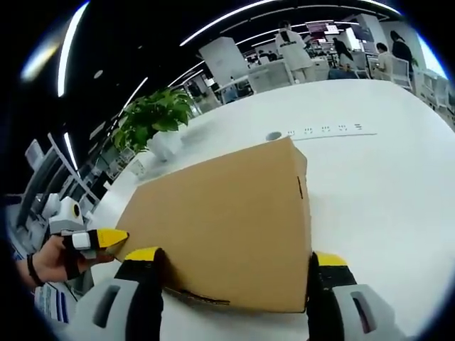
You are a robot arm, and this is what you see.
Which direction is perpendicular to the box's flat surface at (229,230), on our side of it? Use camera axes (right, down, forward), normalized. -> (-0.46, -0.69, -0.56)
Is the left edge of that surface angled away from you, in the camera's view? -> yes
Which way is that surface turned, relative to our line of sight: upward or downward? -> up
